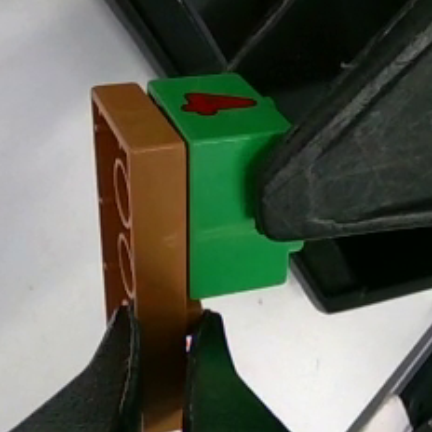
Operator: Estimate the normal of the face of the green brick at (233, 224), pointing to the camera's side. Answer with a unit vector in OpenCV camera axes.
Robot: x=0.31, y=0.47, z=-0.83
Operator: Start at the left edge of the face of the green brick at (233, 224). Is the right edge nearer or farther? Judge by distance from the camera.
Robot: Farther.
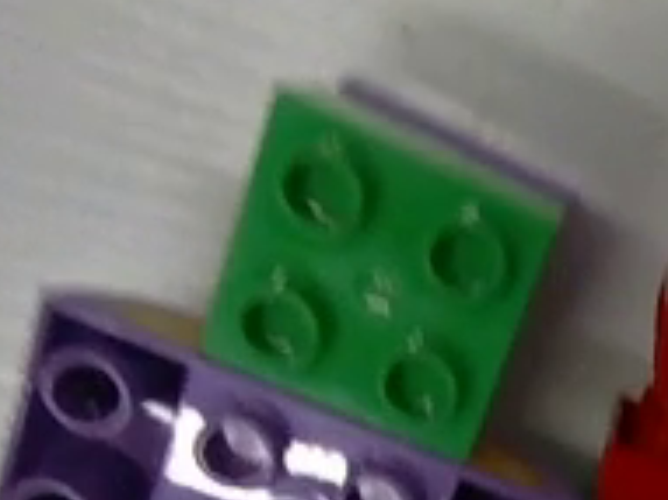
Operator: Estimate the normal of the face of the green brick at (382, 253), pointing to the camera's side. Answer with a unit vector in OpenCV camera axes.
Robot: x=-0.16, y=0.08, z=-0.98
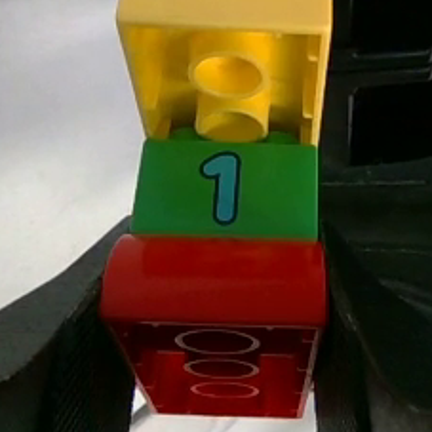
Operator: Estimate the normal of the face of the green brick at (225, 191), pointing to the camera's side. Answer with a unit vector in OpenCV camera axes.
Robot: x=-0.02, y=-0.50, z=-0.86
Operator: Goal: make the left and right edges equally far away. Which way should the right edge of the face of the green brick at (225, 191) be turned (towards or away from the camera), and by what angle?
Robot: Turn it away from the camera by 1°.
